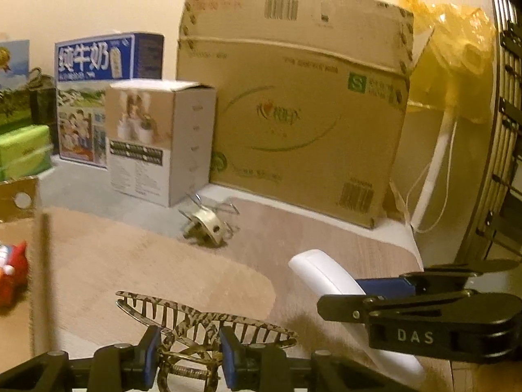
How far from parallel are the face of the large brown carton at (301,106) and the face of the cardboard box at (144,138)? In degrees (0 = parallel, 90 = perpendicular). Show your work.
Normal (right, down, forward): (-0.25, 0.32, -0.92)
Other normal: (-0.30, 0.32, -0.90)
Result: 3°
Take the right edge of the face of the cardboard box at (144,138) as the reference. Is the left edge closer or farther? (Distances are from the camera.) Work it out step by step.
Normal (right, down, forward): (-0.30, 0.32, -0.90)
Result: farther
